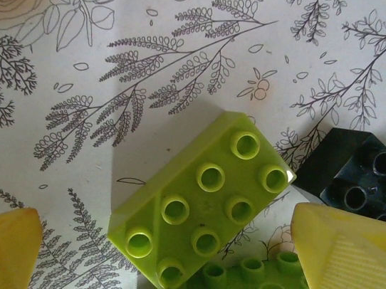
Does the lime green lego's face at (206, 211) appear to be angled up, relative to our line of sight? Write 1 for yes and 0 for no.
0

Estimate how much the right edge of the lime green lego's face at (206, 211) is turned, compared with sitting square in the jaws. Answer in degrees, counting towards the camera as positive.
-5

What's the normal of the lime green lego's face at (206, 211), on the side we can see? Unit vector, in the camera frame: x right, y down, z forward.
(0.18, 0.12, -0.98)

